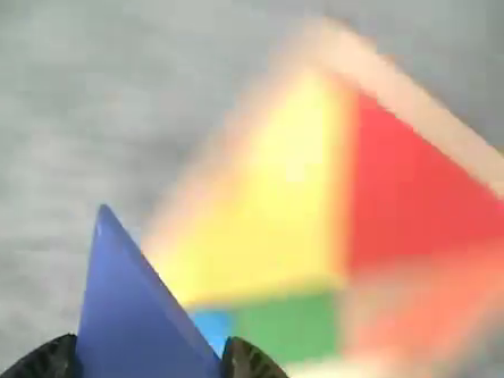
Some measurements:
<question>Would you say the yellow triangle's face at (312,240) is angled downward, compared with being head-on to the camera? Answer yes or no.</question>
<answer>Yes</answer>
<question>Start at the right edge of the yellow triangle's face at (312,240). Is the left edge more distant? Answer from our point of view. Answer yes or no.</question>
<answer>No</answer>
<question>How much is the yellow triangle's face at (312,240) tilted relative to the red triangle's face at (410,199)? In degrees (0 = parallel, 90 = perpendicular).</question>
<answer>4°</answer>
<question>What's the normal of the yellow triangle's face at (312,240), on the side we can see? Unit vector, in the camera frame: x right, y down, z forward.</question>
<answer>(0.12, 0.24, -0.96)</answer>
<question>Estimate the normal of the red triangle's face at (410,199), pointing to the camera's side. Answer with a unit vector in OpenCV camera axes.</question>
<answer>(0.17, 0.26, -0.95)</answer>
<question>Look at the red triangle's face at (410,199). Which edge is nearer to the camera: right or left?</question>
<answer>The left edge</answer>
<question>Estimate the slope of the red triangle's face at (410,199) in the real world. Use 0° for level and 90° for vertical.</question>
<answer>1°</answer>
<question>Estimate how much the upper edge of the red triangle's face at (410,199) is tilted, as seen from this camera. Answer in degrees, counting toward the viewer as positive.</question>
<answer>19</answer>
